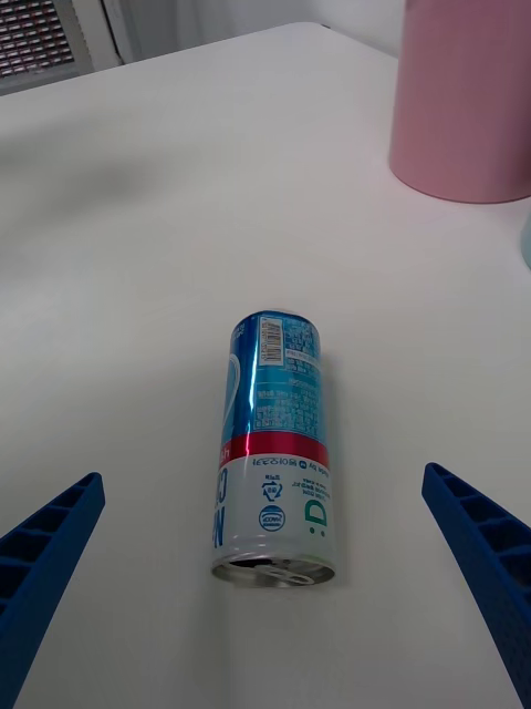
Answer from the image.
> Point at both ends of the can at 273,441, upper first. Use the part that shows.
272,310 and 274,585
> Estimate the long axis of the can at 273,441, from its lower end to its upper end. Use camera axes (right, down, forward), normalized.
[0.01, -0.78, 0.62]
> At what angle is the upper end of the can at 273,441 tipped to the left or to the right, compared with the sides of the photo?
0°.
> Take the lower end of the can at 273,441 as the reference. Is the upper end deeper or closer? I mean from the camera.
Deeper.
